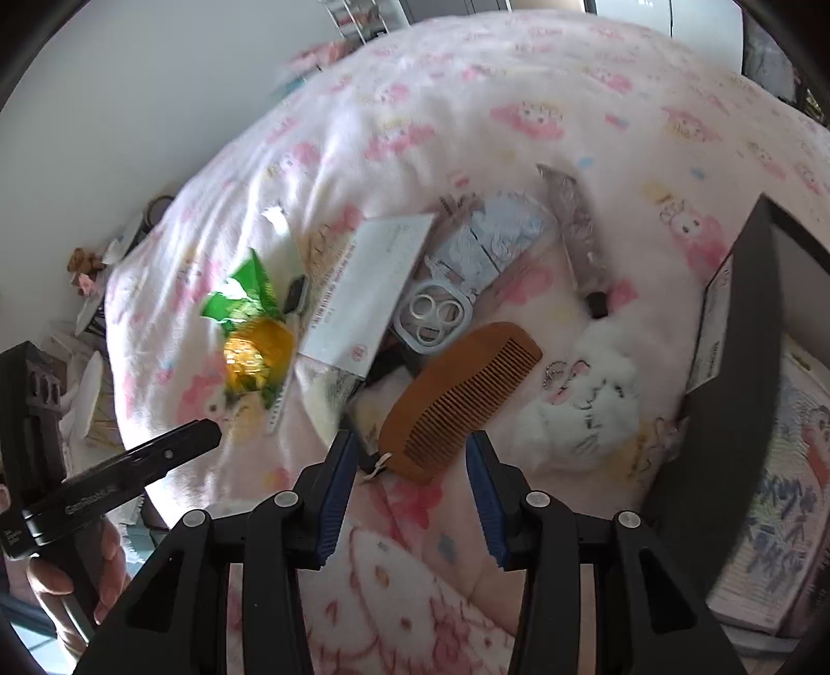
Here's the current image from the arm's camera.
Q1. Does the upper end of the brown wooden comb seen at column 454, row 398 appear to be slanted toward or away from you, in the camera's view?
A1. Away

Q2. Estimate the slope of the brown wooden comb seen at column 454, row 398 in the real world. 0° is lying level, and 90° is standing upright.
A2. 8 degrees

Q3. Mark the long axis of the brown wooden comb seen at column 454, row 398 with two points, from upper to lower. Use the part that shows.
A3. column 518, row 326 and column 387, row 468

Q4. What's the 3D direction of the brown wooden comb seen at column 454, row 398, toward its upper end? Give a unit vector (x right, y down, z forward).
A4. (0.69, -0.68, 0.25)

